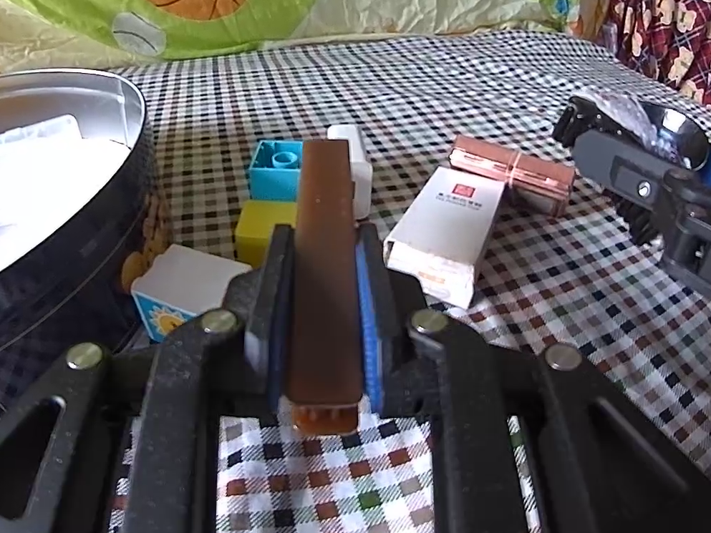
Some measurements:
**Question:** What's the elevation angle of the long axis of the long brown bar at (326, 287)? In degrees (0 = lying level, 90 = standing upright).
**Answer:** 11°

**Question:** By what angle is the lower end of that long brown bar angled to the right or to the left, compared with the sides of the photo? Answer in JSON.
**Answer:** {"direction": "none", "degrees": 0}

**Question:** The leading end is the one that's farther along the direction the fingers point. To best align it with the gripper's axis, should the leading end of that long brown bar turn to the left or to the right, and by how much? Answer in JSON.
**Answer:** {"turn": "left", "degrees": 1}

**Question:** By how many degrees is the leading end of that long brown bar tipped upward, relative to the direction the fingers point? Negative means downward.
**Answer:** 21

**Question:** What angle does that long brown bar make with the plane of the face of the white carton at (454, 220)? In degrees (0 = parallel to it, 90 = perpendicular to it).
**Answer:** 11°

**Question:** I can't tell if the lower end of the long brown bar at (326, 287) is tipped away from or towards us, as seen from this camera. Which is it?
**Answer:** Towards

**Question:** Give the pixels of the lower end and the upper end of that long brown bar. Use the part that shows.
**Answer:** (326, 434) and (326, 139)

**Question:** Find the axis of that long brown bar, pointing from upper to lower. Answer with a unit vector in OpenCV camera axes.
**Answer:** (0.05, 0.82, -0.57)

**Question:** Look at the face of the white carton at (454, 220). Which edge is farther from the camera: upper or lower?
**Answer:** The upper edge

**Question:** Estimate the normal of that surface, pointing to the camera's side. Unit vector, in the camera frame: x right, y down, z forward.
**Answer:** (0.07, -0.72, -0.69)

